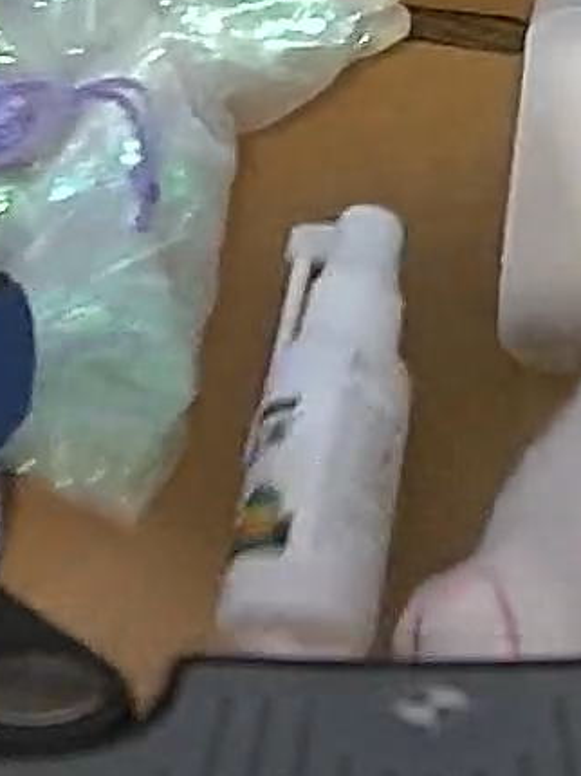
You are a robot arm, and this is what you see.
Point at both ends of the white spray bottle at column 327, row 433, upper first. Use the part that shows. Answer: column 358, row 203 and column 298, row 662
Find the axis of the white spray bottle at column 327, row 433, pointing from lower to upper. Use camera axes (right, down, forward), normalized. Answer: x=0.13, y=-0.80, z=0.59
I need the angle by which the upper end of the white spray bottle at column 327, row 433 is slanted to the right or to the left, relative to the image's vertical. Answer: Right by 7 degrees.
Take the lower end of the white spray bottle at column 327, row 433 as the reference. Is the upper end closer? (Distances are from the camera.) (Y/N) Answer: N
